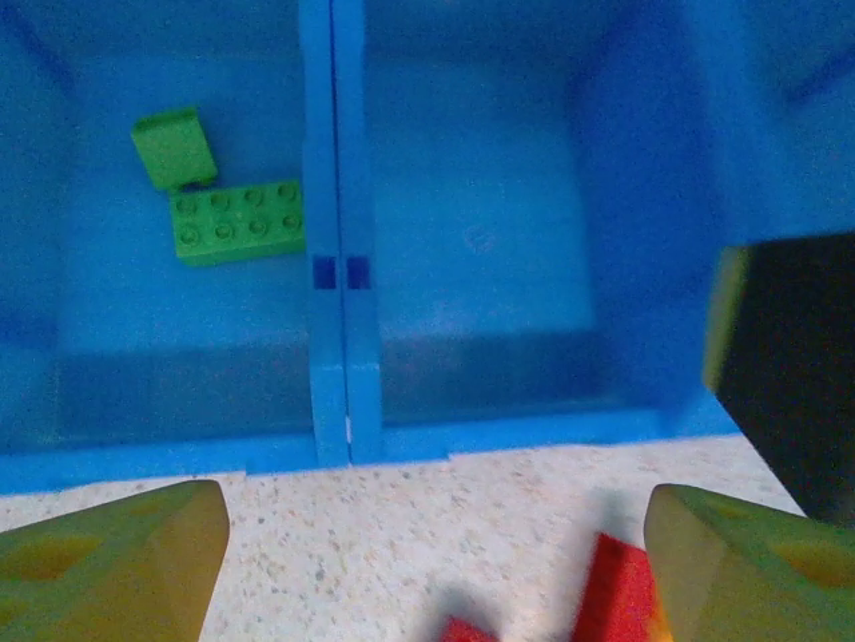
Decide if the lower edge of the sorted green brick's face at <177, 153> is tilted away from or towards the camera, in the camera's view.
Away
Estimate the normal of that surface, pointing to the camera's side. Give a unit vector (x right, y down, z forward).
x=0.29, y=0.63, z=-0.72
